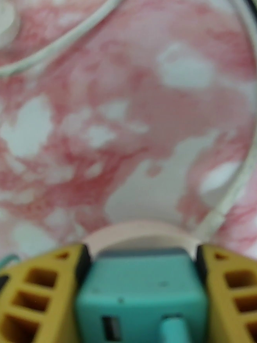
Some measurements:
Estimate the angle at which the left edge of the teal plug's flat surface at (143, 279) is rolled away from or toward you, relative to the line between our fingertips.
Away from me by 2 degrees.
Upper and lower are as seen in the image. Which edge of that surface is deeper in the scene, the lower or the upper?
The upper edge.
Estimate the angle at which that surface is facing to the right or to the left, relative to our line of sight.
To the left by 6 degrees.
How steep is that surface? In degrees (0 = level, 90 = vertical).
88 degrees.
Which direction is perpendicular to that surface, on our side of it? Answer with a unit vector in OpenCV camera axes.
x=-0.05, y=-0.99, z=-0.11
